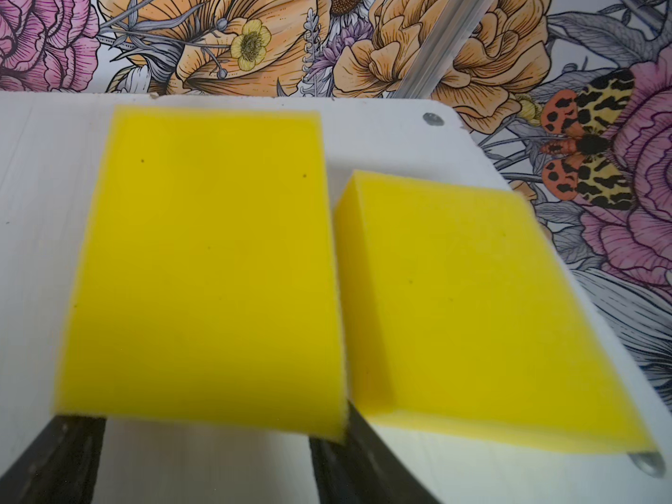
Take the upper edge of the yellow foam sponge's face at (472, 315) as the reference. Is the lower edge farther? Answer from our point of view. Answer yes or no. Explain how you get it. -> Normal (right, down, forward): [0.36, -0.48, -0.80]
Result: no
